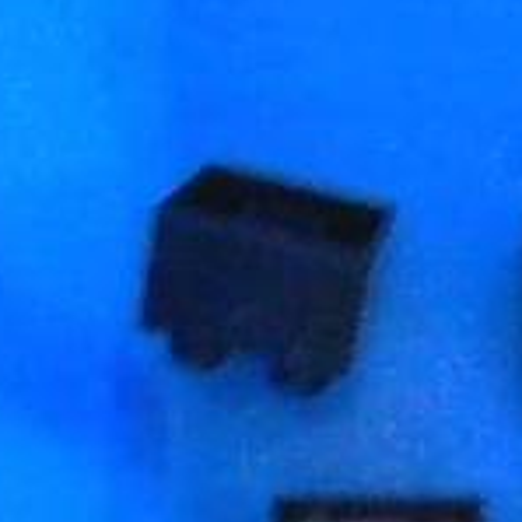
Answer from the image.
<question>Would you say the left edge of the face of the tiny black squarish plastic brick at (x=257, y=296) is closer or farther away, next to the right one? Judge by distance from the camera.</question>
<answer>farther away</answer>
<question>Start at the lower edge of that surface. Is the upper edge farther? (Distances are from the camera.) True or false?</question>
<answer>false</answer>
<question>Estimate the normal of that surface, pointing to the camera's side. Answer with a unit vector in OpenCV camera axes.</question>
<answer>[-0.17, 0.27, -0.95]</answer>
